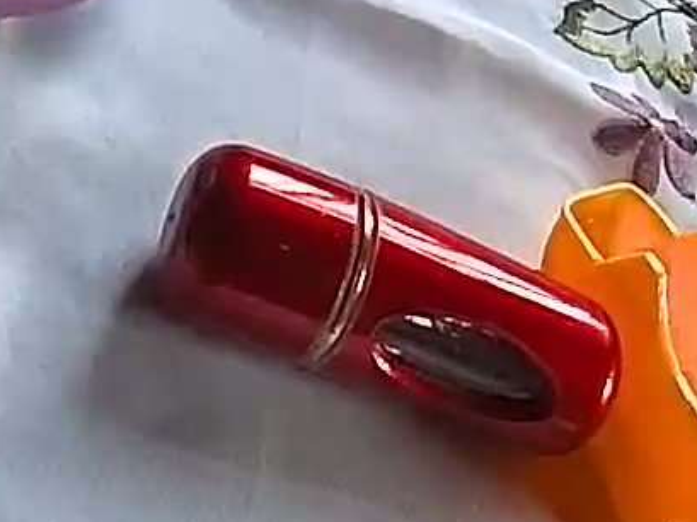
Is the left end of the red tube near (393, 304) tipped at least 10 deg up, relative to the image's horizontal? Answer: Yes
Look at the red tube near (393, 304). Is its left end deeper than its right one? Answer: No
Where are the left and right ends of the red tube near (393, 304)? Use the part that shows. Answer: (169, 212) and (609, 405)
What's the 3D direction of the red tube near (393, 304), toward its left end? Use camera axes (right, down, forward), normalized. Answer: (-0.89, -0.35, -0.29)
